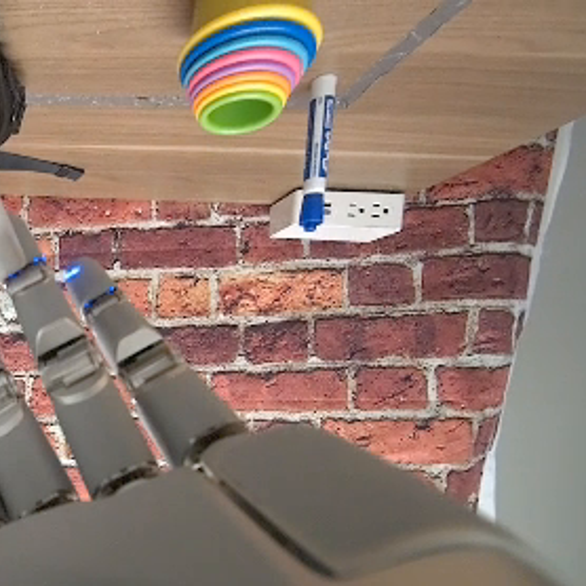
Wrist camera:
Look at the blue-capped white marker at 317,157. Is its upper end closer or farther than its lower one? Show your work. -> Ends: upper 325,76; lower 310,230
Axis, lower to upper (right, down, forward): (0.04, -0.99, 0.15)
Result: Farther.
